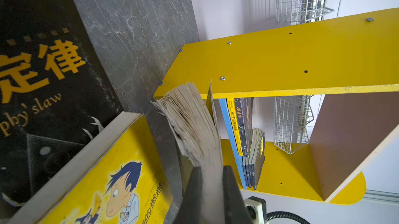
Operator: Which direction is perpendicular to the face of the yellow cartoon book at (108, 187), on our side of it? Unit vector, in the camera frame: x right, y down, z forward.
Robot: x=0.92, y=0.18, z=-0.35
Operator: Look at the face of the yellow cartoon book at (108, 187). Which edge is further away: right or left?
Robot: Right
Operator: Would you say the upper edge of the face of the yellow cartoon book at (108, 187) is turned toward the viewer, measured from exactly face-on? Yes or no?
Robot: Yes
